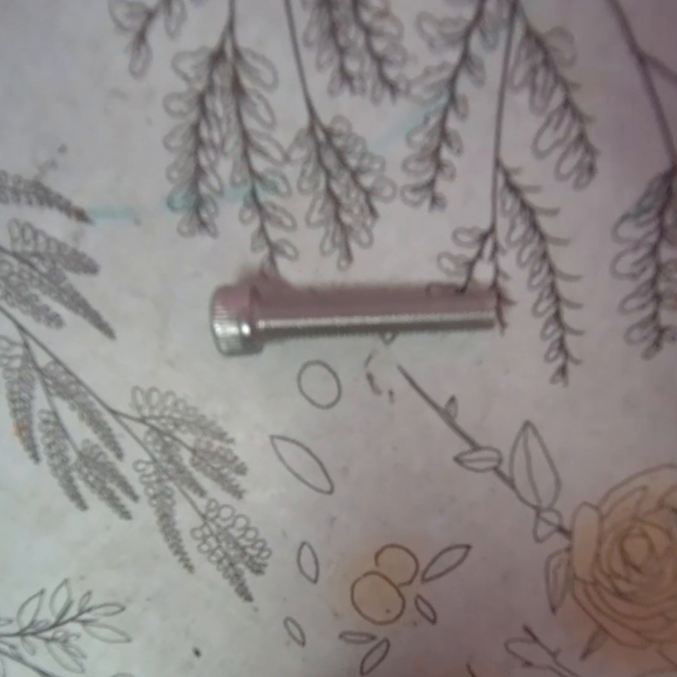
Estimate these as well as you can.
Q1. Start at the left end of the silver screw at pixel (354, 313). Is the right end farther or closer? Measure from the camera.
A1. closer

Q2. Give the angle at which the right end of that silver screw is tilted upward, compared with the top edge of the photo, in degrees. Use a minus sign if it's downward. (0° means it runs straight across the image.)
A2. 1

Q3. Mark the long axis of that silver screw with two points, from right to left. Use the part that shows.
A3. (496, 310) and (209, 316)

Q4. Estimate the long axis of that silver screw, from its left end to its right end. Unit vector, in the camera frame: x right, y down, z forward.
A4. x=0.99, y=-0.02, z=-0.16

